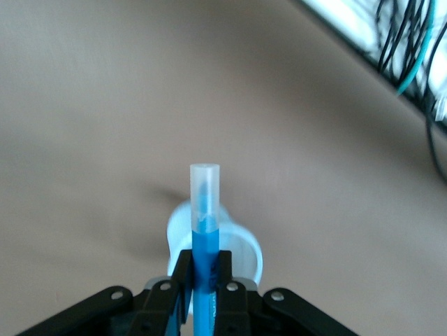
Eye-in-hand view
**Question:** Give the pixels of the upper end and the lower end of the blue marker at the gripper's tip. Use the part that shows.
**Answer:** x=204, y=164 and x=205, y=335

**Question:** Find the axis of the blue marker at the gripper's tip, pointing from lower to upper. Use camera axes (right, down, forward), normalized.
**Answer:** x=0.00, y=-1.00, z=-0.06

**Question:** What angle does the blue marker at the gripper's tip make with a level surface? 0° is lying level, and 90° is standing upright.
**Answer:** 7°

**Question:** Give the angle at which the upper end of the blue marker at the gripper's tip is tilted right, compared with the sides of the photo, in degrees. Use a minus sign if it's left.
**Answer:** 0

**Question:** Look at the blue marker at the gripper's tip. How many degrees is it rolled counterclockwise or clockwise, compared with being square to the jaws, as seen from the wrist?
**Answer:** clockwise by 1°

